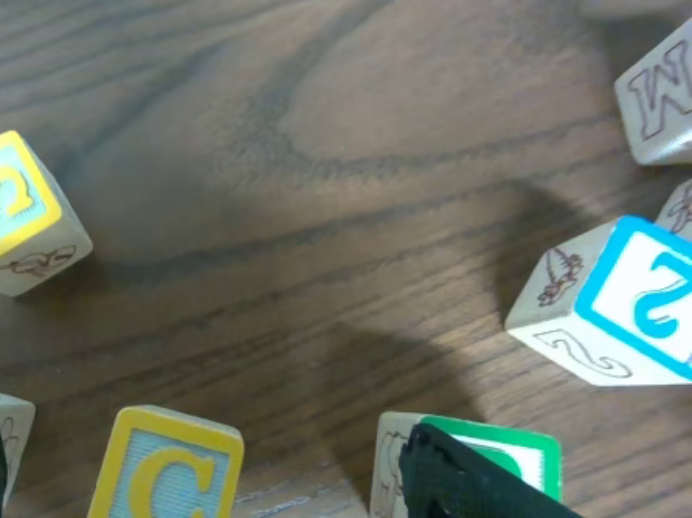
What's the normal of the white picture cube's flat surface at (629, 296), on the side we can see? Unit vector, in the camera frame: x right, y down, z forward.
x=0.20, y=-0.26, z=-0.95
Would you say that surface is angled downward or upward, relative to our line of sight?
up
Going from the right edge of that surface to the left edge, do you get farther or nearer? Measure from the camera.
nearer
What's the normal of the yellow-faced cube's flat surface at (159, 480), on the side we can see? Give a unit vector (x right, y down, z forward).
x=0.22, y=-0.26, z=-0.94
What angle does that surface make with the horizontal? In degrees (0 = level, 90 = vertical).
1 deg
